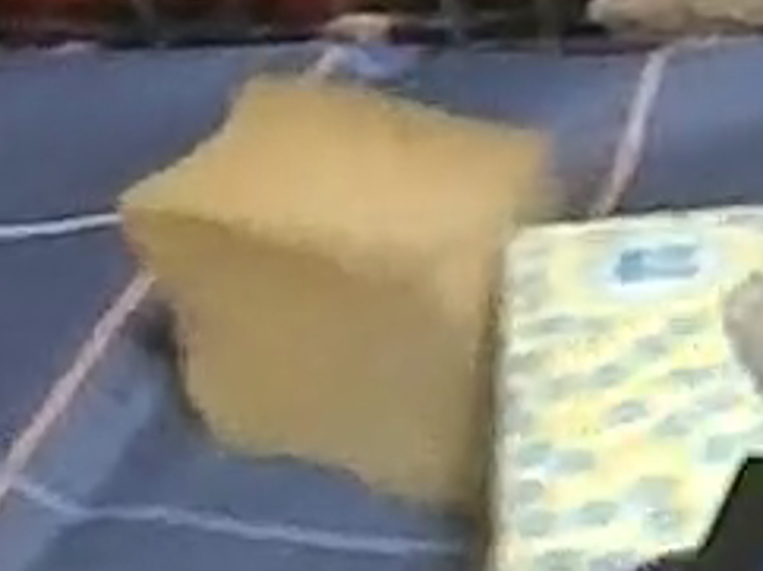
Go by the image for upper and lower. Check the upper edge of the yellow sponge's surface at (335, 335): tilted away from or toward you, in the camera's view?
Toward
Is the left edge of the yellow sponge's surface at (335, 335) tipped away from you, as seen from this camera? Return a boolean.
True
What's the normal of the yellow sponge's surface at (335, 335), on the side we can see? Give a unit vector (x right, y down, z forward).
[-0.46, 0.54, -0.70]
